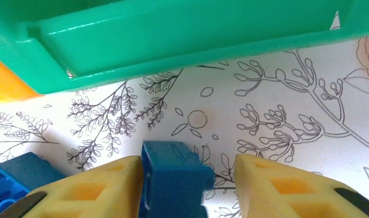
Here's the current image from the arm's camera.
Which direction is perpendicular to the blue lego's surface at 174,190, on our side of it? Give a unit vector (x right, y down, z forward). x=0.10, y=0.28, z=-0.96
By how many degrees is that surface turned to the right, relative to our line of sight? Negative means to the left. 4
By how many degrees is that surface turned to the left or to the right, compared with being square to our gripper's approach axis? To the right by 6 degrees.
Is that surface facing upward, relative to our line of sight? No.
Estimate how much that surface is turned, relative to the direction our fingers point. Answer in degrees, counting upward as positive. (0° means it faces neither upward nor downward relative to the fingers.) 16
